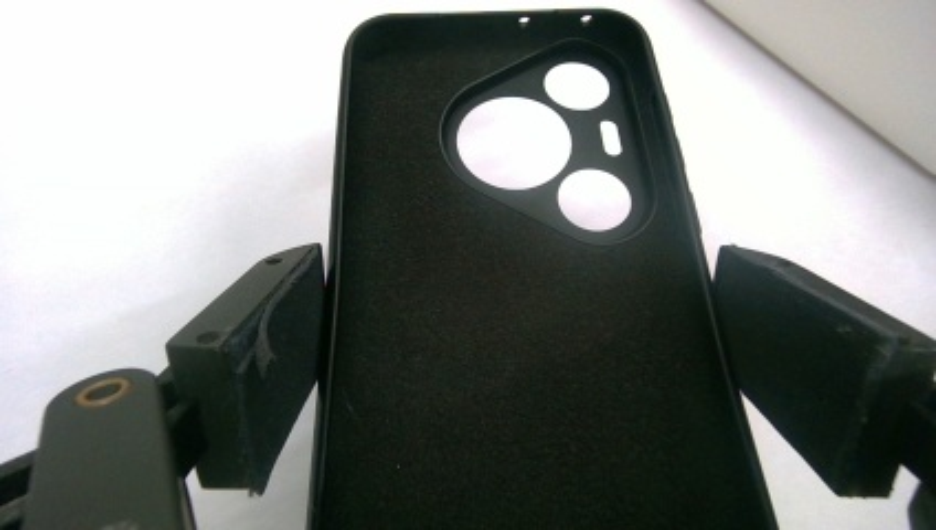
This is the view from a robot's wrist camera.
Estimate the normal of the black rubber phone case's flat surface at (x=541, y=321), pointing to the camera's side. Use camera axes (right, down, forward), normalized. [0.01, -0.42, -0.91]
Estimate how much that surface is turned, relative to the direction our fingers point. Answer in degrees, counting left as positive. -1
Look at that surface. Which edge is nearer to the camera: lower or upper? lower
